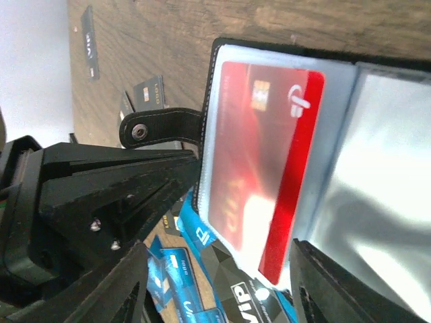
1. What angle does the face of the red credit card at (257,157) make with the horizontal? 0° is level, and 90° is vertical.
3 deg
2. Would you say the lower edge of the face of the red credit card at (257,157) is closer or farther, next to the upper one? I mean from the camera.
farther
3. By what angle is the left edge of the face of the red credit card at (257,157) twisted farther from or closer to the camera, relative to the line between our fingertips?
55 deg farther from the camera
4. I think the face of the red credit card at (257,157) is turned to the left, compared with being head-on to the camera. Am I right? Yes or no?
yes
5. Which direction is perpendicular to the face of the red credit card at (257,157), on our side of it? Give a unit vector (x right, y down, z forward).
[-0.82, 0.14, -0.56]
